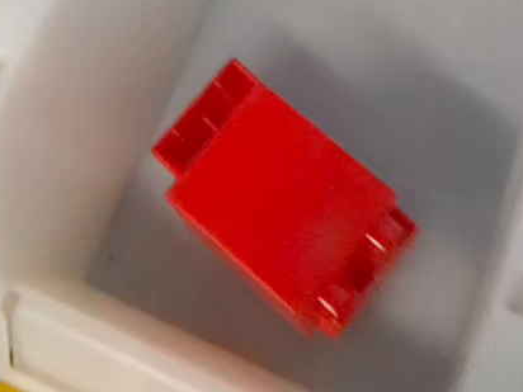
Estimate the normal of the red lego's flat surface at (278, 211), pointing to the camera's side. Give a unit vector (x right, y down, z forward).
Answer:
x=-0.05, y=-0.26, z=-0.96
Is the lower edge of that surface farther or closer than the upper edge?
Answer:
closer
